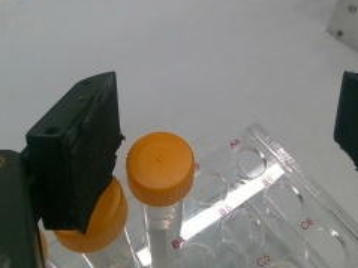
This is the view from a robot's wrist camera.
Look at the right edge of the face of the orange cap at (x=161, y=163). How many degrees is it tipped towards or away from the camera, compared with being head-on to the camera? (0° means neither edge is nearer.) 3 deg towards
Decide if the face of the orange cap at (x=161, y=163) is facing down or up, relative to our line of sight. up
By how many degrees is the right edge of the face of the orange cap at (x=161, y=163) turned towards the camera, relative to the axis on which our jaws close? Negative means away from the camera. -2
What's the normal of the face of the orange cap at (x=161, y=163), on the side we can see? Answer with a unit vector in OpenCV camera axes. [0.00, -0.52, -0.85]
